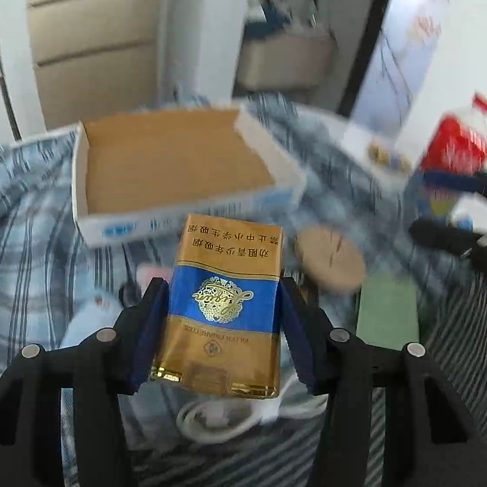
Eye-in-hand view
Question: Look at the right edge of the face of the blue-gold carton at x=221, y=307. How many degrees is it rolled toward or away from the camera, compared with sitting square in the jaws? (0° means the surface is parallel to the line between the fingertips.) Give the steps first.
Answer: Normal (right, down, forward): (0.13, -0.58, -0.80)
Line between the fingertips: (1.00, 0.00, 0.09)
Result: away by 3°

